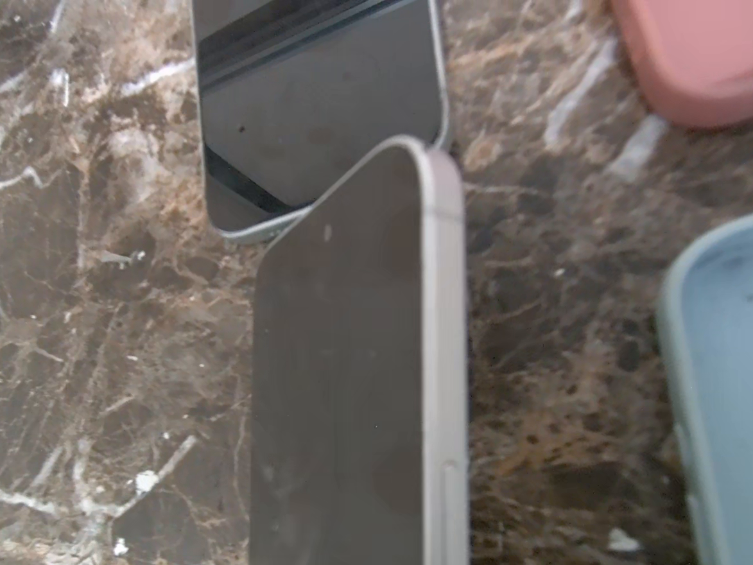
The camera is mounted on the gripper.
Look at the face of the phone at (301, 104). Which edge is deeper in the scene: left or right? The left edge
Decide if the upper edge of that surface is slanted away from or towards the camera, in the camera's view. Away from the camera
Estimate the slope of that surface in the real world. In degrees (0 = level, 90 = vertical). 1°
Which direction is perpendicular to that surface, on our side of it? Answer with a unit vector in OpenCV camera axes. [-0.34, -0.25, -0.91]
